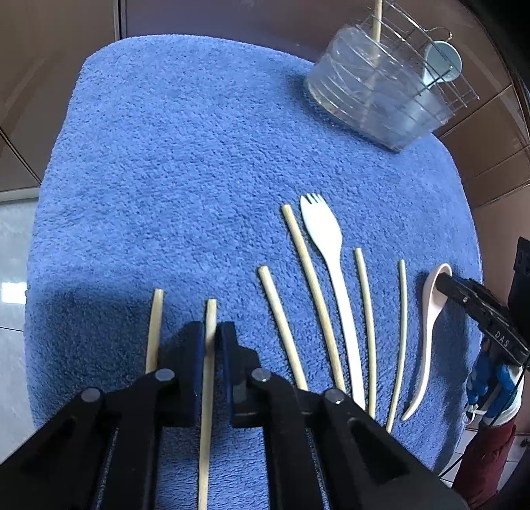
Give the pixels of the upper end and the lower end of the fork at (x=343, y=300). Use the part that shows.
(x=310, y=192) and (x=358, y=410)
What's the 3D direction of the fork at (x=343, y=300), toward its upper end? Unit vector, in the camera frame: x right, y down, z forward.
x=-0.27, y=-0.96, z=0.11
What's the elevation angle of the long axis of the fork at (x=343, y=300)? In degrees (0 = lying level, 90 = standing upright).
0°.
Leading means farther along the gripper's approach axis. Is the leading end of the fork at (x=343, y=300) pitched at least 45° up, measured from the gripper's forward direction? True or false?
True.
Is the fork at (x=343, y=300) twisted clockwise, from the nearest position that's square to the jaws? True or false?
False.
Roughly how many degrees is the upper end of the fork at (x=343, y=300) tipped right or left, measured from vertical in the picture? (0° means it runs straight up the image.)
12° left.
